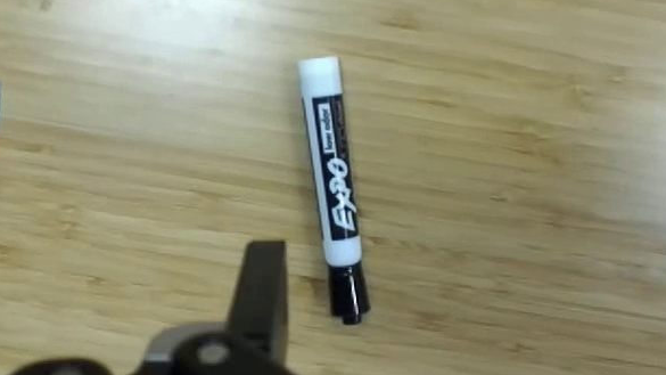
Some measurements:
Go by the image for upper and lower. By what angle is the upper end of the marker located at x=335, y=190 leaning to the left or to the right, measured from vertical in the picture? left by 7°
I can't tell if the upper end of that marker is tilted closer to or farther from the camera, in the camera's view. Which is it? closer
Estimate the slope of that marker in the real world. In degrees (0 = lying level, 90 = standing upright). 1°
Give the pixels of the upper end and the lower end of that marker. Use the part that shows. x=318, y=57 and x=351, y=324
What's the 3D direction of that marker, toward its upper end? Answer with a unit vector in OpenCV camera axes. (-0.12, -0.98, -0.17)
